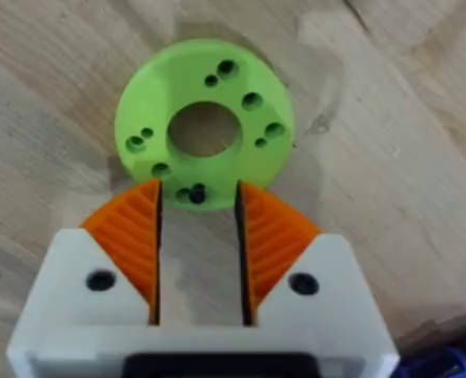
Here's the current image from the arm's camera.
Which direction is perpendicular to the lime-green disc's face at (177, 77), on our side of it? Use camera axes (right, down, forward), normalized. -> [0.10, 0.51, -0.86]
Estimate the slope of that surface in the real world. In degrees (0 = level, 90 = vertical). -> 0°
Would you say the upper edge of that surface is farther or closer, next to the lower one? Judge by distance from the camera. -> closer
